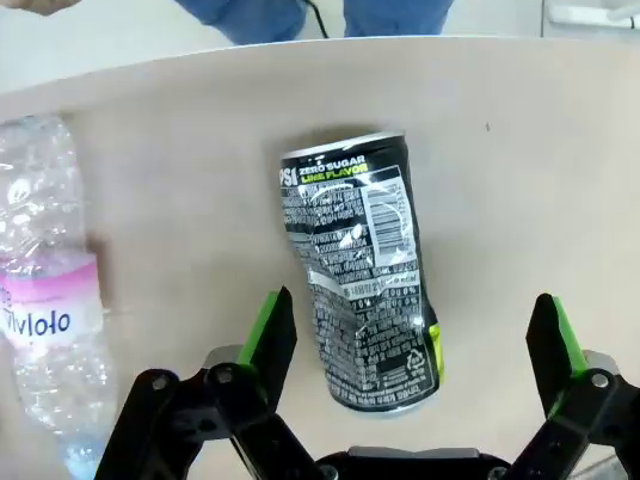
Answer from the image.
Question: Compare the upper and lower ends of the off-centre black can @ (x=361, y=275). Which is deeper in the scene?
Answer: lower

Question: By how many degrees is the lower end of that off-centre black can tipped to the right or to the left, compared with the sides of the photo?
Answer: 11 degrees right

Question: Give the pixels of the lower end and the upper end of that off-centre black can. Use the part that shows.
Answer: (x=388, y=411) and (x=337, y=139)

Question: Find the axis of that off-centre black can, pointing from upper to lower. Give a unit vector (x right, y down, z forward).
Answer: [0.19, 0.97, 0.17]

